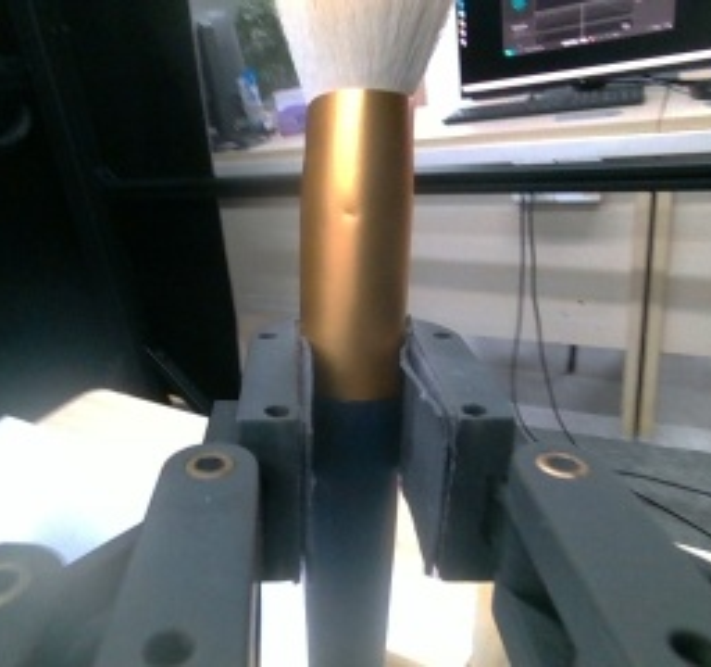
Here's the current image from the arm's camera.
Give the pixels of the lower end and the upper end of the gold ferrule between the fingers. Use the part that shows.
(349, 397) and (359, 90)
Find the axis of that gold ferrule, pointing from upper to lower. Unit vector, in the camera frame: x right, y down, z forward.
(-0.03, 0.99, 0.13)
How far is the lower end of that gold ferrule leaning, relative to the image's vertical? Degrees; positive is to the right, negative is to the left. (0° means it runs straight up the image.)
-2
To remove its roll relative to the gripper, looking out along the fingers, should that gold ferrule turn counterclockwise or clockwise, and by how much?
Turn it 1 degree counterclockwise.
